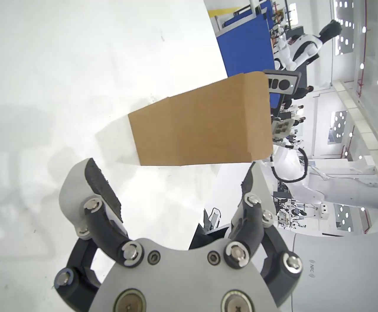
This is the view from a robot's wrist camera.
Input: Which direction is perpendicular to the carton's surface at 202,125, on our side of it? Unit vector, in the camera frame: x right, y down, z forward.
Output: x=-0.50, y=0.35, z=-0.80
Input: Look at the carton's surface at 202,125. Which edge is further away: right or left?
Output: Left.
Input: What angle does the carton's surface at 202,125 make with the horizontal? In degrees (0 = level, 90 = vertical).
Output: 87 degrees.
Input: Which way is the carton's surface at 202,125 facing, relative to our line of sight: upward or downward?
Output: Down.
